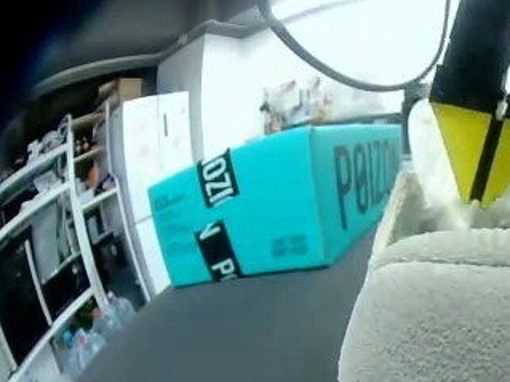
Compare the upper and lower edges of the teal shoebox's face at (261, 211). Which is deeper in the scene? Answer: lower
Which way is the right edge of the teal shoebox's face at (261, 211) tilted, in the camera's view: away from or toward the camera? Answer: toward
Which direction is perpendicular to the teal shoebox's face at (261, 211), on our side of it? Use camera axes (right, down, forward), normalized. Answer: x=-0.54, y=0.21, z=-0.82
